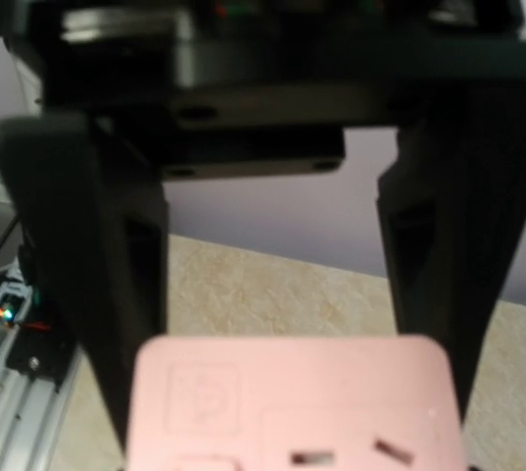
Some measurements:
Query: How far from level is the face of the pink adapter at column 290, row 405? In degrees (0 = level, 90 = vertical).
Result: 19 deg
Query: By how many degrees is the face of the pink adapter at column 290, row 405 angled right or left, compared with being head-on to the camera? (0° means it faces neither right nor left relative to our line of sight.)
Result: 3 deg right
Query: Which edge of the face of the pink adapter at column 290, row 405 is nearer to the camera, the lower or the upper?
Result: the lower edge
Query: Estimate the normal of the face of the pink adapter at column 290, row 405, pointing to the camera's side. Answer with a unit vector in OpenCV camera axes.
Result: x=0.01, y=-0.56, z=-0.83
